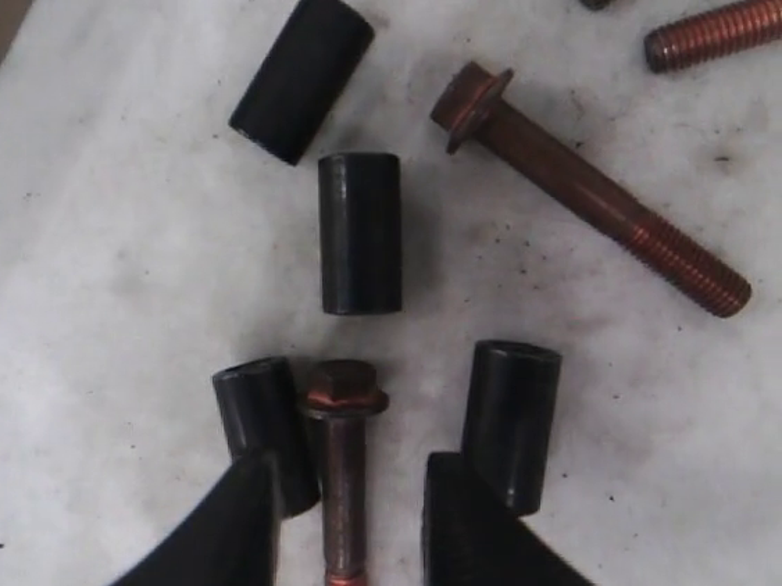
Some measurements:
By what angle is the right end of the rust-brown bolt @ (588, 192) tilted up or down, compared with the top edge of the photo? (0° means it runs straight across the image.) 36° down.
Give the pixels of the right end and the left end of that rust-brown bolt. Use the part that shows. (744, 305) and (446, 89)
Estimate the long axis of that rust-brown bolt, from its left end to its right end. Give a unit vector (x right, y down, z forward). [0.80, 0.60, 0.03]
